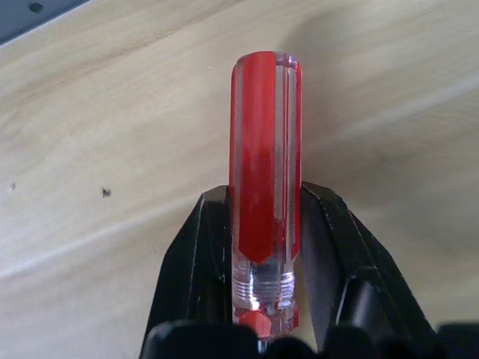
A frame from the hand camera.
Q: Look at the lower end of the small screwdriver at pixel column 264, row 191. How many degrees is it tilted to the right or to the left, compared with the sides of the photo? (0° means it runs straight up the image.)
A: 1° to the left.
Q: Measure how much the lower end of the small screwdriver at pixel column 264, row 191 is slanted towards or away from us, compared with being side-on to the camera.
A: 7° away from us.
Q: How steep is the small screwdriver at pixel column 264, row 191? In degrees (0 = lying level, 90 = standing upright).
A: 8°.
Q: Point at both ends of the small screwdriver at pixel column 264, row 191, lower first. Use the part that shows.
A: column 262, row 340 and column 266, row 51
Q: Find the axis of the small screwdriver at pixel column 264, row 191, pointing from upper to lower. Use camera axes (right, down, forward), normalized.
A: [-0.01, 1.00, 0.06]
